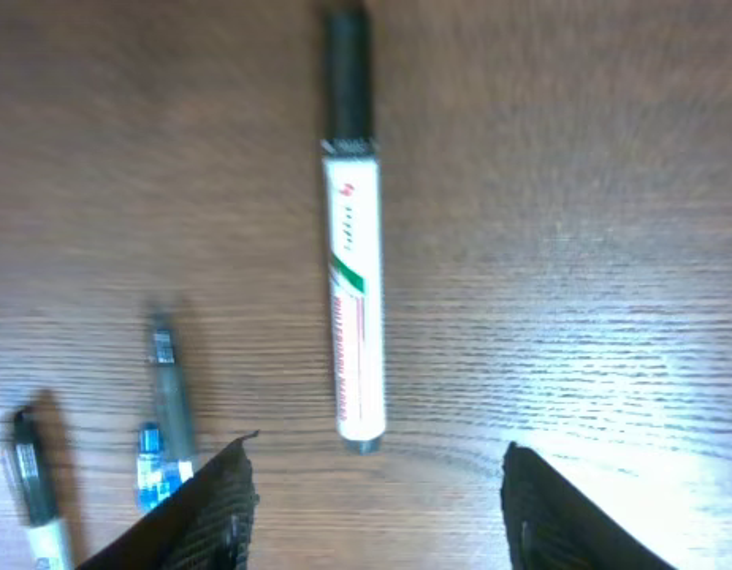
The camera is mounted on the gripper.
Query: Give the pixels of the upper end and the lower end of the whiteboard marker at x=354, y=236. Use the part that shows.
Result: x=344, y=4 and x=363, y=453
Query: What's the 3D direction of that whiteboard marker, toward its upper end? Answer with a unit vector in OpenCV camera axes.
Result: (-0.03, -0.94, -0.34)
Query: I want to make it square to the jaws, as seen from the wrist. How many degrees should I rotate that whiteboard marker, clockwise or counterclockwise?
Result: Turn it 2 deg CW.
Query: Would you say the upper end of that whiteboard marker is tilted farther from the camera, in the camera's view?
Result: No.
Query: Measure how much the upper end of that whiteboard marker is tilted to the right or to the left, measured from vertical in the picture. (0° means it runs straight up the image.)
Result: 2 deg left.
